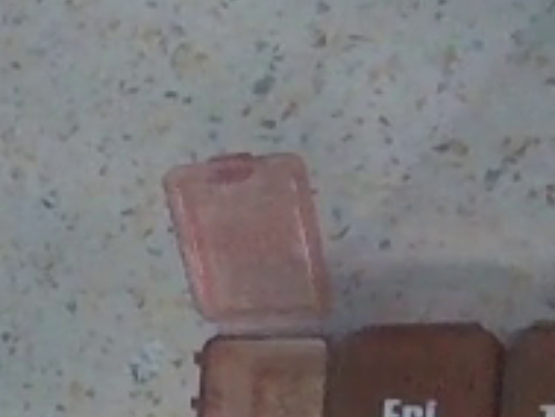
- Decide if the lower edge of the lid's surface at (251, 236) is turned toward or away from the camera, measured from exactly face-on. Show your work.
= Normal (right, down, forward): x=-0.27, y=0.46, z=-0.85
Result: away from the camera
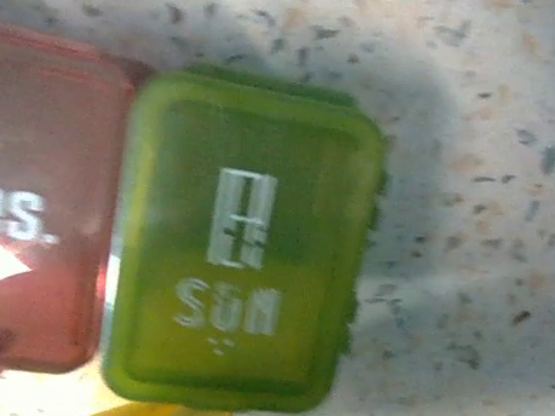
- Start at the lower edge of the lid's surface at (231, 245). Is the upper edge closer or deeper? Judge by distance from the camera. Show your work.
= Normal (right, down, forward): x=-0.03, y=0.26, z=-0.96
Result: closer
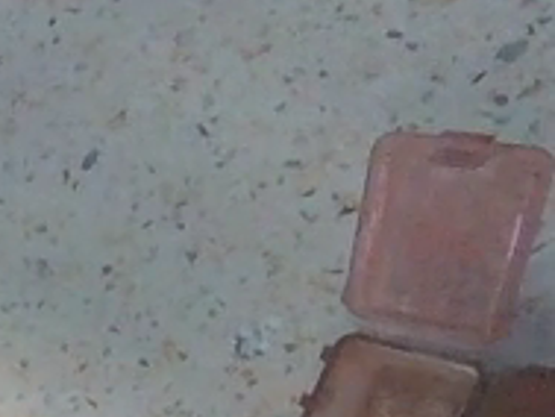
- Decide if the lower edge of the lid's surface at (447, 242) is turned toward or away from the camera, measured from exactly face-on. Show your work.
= Normal (right, down, forward): x=-0.38, y=0.39, z=-0.84
Result: away from the camera
